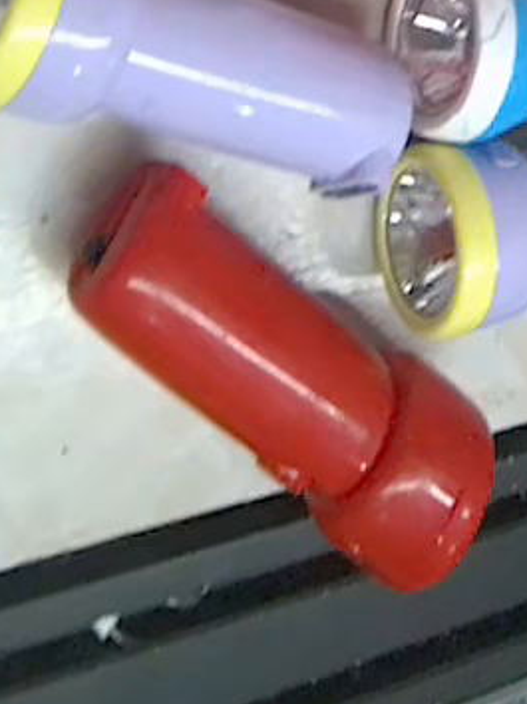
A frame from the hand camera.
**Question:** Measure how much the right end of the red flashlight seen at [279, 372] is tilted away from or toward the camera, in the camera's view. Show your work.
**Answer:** Ends: right [474, 538]; left [100, 217]
Axis, left to right (right, down, forward): [0.71, 0.51, 0.48]
Result: 30° away from the camera

